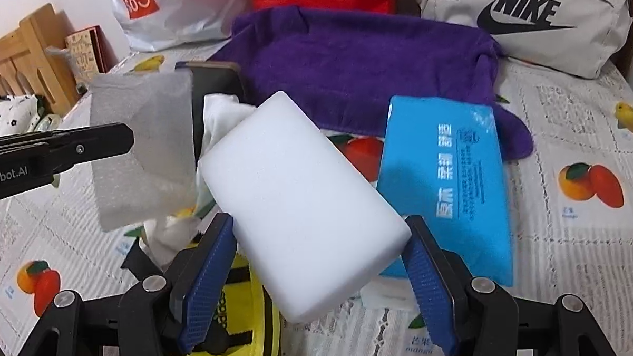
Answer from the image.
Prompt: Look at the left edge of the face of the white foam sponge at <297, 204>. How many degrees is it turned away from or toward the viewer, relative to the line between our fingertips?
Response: Away by 17°

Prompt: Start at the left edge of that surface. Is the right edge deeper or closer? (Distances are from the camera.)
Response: Closer

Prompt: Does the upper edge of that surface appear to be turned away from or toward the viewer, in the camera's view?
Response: Away

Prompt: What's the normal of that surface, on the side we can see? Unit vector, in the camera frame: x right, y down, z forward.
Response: x=-0.30, y=-0.40, z=-0.87

